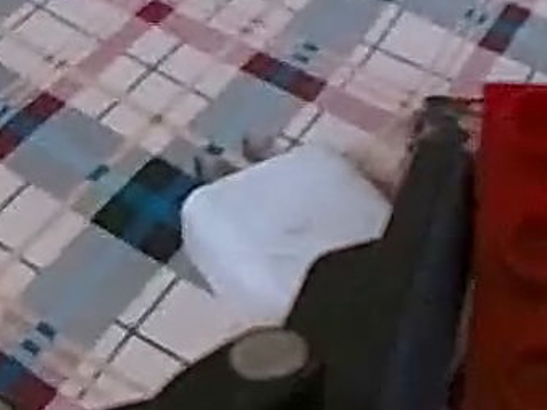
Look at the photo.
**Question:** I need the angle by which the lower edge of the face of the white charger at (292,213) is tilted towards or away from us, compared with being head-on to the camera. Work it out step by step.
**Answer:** Normal (right, down, forward): (-0.02, -0.64, -0.77)
Result: 39 degrees towards

